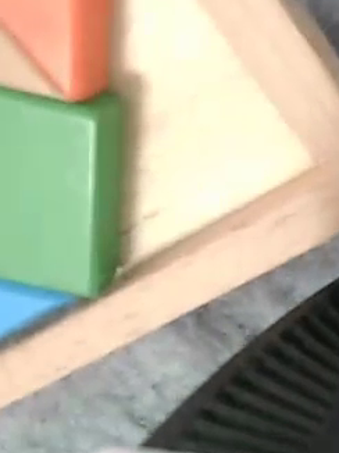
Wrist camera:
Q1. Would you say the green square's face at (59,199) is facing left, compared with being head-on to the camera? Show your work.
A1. Normal (right, down, forward): [-0.39, 0.49, -0.78]
Result: Yes

